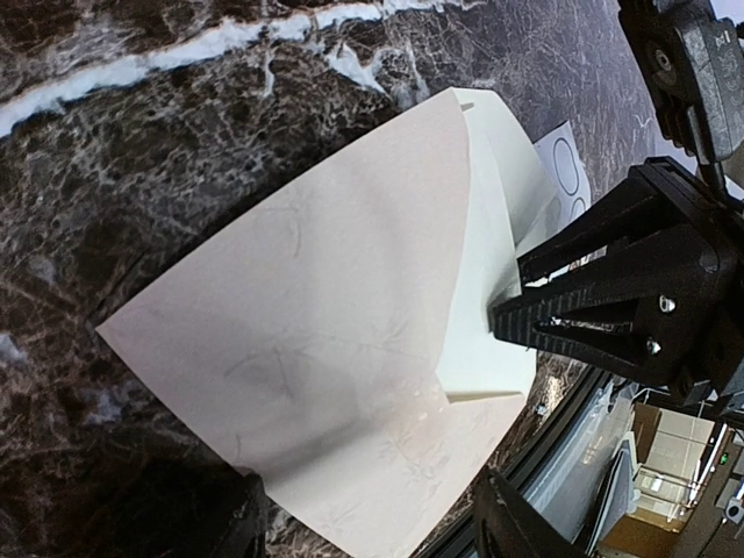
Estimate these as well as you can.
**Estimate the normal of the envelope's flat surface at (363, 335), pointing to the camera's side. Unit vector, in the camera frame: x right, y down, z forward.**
x=0.66, y=0.15, z=-0.73

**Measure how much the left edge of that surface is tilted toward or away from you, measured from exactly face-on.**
toward by 42°

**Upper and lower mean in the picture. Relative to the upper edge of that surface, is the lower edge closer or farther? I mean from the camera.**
farther

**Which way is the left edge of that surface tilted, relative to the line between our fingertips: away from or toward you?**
toward

